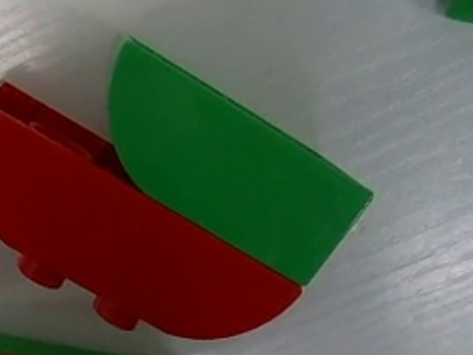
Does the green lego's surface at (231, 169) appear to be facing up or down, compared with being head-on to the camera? Down.
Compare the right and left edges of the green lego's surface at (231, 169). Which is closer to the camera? The left edge.
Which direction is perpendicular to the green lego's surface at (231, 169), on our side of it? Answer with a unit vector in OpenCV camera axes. x=0.16, y=0.21, z=-0.96
